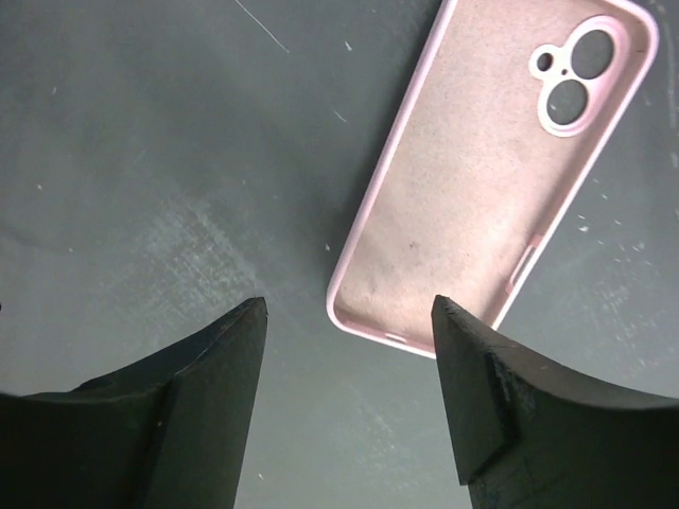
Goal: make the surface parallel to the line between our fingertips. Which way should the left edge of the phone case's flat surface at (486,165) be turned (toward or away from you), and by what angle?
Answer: Turn it 4° away from me.
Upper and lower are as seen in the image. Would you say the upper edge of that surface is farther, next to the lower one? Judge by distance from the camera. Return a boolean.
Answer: False
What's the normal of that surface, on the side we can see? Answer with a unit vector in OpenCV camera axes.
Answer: [0.03, 0.38, -0.92]
